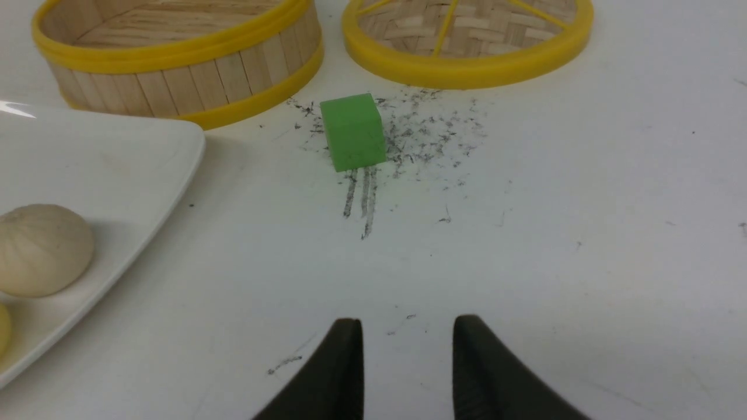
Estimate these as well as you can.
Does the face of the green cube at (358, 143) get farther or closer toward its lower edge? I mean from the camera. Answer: Farther.
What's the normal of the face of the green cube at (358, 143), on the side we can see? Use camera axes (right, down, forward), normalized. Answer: x=0.16, y=0.58, z=-0.80
